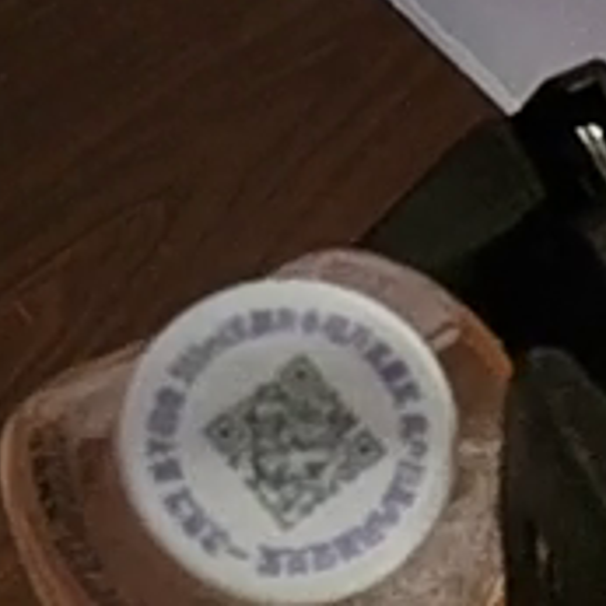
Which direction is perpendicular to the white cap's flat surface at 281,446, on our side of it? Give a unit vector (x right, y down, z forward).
[0.11, -0.17, -0.98]
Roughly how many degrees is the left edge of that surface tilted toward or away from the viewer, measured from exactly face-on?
5 degrees toward the viewer
